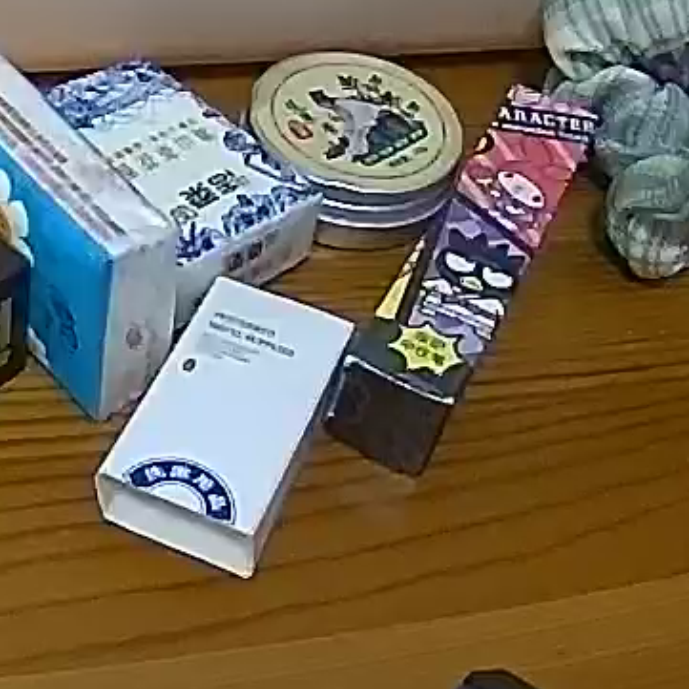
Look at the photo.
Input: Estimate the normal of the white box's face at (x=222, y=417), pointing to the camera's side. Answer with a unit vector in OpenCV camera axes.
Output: [0.19, -0.67, -0.72]
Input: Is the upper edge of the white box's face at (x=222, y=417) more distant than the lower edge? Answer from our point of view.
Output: Yes.
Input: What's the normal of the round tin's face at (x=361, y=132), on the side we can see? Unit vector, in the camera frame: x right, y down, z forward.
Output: [0.20, -0.65, -0.73]
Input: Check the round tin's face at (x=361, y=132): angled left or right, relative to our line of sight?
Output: Right.
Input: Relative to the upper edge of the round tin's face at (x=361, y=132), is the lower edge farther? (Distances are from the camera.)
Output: No.
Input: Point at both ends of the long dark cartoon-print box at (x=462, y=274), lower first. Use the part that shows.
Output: (x=360, y=454) and (x=560, y=92)
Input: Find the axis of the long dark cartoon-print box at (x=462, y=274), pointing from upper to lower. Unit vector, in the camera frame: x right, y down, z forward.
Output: [-0.40, 0.62, -0.67]
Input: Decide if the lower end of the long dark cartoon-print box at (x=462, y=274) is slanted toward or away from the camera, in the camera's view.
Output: Toward.
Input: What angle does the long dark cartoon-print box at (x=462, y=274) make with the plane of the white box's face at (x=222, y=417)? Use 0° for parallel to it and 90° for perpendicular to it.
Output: 0 degrees.
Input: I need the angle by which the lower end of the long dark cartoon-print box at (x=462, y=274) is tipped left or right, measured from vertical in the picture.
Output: 29 degrees left.
